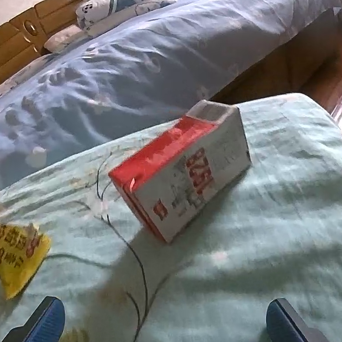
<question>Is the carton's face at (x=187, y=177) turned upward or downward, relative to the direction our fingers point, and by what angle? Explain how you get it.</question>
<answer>Normal (right, down, forward): [0.58, 0.28, -0.76]
Fingers: [-0.03, -0.06, 1.00]
Result: downward by 16 deg</answer>
